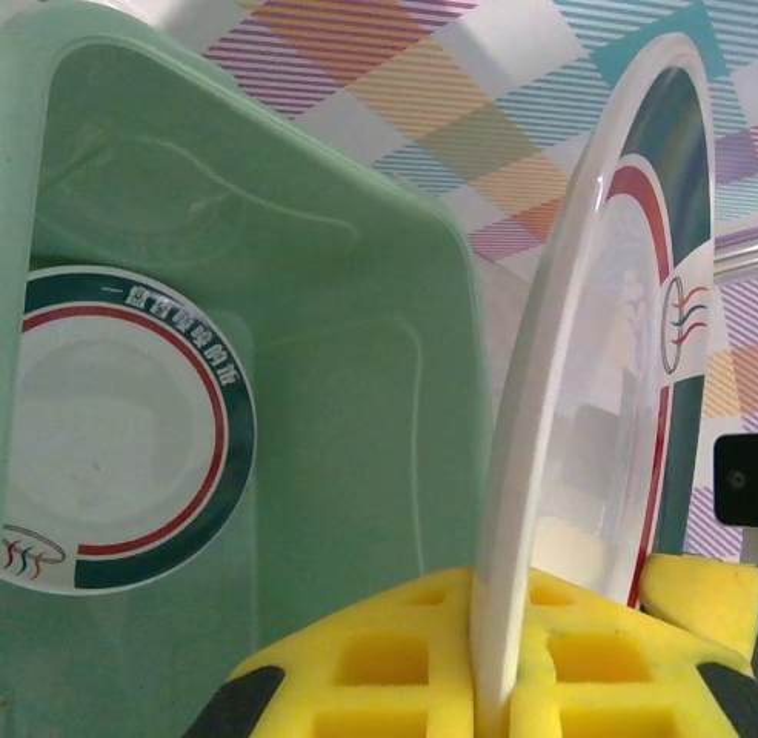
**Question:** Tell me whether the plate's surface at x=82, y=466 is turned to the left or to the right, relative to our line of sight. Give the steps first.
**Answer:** Normal (right, down, forward): x=0.78, y=-0.20, z=-0.59
Result: right

